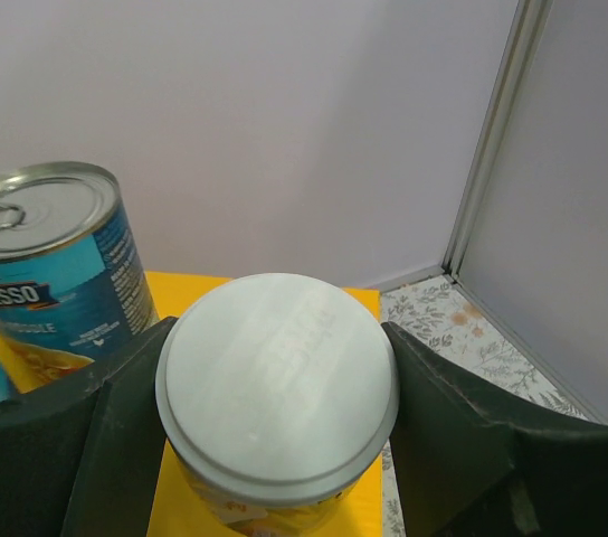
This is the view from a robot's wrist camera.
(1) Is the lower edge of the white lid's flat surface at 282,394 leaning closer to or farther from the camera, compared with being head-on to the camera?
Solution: Closer to the camera
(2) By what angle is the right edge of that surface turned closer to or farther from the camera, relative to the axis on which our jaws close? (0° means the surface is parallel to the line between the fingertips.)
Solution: Farther from the camera by 2°
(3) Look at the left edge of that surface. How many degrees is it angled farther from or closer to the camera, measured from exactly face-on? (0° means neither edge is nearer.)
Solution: Closer to the camera by 3°
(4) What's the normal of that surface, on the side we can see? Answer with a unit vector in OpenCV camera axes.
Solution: x=0.08, y=-0.66, z=-0.74
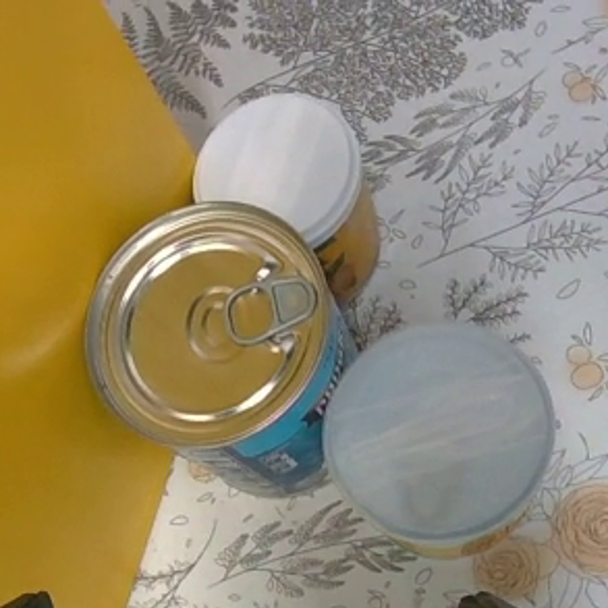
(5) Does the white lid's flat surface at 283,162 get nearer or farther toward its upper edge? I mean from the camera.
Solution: Farther
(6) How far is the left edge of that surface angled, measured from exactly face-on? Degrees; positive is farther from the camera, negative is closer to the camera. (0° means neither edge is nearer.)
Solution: 15
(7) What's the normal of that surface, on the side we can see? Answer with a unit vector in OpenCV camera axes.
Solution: x=-0.20, y=-0.37, z=-0.91
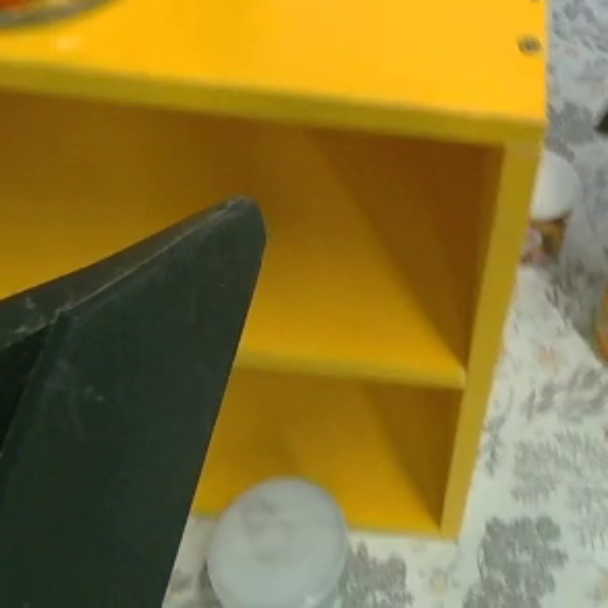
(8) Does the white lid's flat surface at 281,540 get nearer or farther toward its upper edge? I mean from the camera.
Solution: Farther
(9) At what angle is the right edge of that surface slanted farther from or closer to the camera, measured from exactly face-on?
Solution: Closer to the camera by 5°
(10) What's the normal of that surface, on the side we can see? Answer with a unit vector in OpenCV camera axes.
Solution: x=-0.05, y=-0.52, z=-0.85
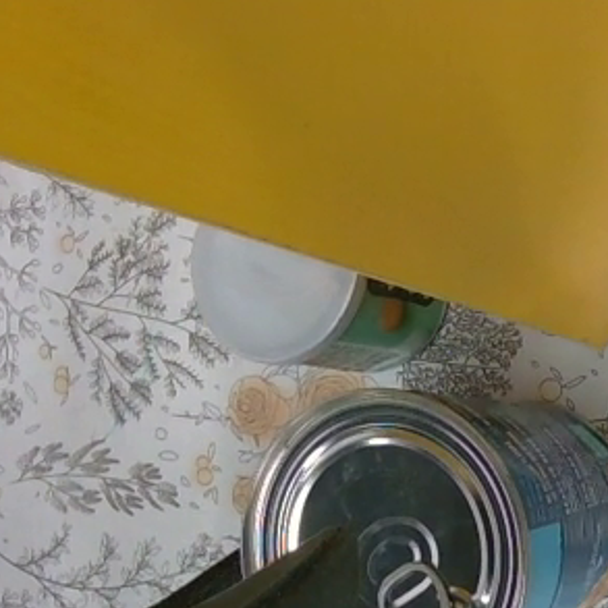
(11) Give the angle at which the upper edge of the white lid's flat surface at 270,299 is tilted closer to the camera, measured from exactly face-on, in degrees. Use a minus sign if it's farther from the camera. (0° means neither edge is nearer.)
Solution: -5
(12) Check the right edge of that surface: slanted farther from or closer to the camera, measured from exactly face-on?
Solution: Closer to the camera
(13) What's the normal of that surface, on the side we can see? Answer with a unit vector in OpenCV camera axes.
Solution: x=-0.60, y=-0.07, z=-0.80
